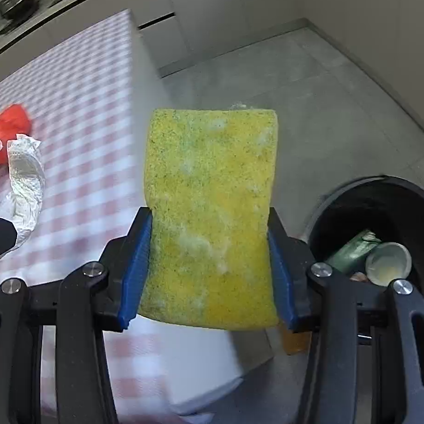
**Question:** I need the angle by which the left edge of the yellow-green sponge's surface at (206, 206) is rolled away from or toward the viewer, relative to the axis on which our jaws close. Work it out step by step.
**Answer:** Normal (right, down, forward): x=-0.12, y=-0.22, z=-0.97
Line between the fingertips: x=1.00, y=0.00, z=0.03
Result: 9 degrees away

